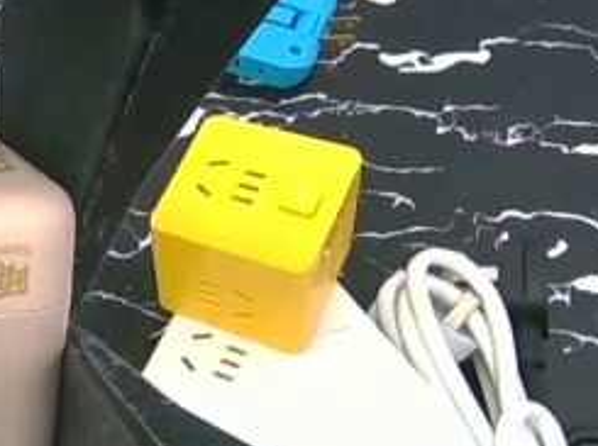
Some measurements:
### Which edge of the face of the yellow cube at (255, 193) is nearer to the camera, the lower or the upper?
Lower.

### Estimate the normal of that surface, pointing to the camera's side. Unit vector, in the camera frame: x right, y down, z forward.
x=0.02, y=-0.53, z=-0.84

